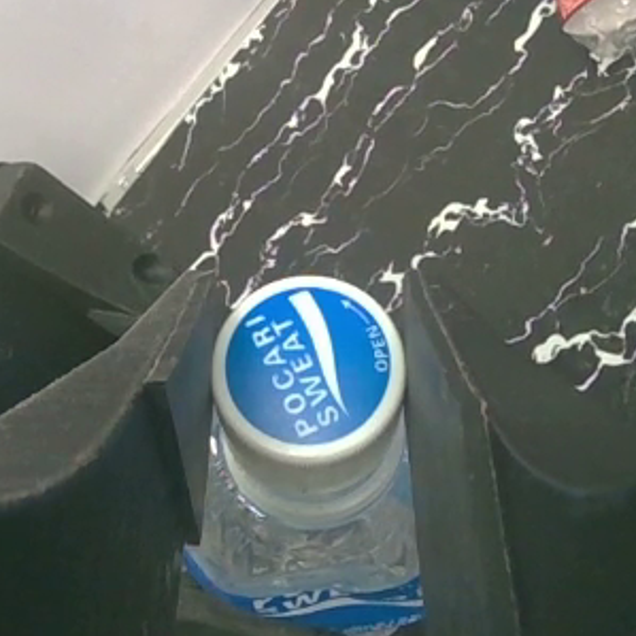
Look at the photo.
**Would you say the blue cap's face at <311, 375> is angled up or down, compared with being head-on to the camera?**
up

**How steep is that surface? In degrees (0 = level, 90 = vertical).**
32 deg

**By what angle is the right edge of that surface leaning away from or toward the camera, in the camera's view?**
toward the camera by 1 deg

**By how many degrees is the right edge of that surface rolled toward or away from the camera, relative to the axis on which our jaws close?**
0 deg

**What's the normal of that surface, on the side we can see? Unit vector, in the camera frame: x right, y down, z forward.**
[0.00, -0.21, -0.98]

